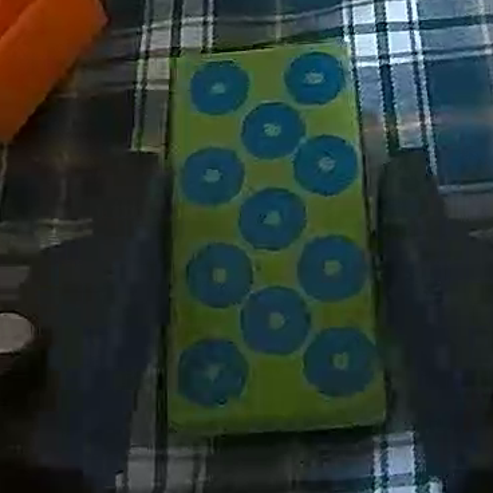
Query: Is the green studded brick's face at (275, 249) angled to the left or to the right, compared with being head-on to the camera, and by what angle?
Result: Left by 6 degrees
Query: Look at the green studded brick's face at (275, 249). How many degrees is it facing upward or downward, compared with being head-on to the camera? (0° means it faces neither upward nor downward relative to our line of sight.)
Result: Up by 16 degrees
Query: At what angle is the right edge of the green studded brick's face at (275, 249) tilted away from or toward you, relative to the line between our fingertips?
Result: Toward by 5 degrees
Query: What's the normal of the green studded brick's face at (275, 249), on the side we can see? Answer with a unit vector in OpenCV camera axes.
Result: x=-0.12, y=-0.28, z=-0.95
